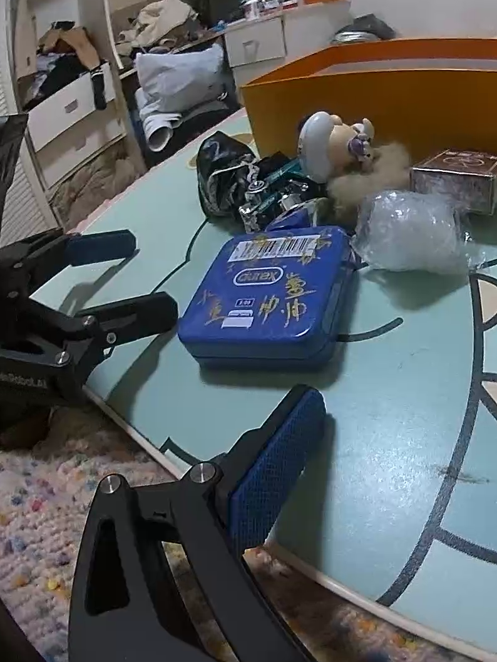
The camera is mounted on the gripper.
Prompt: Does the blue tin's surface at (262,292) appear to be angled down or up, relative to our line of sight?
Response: up

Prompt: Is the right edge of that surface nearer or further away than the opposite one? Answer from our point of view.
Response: nearer

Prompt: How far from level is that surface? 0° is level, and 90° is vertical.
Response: 2 degrees

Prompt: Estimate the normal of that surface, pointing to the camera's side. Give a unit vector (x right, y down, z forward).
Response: x=-0.41, y=-0.62, z=-0.67

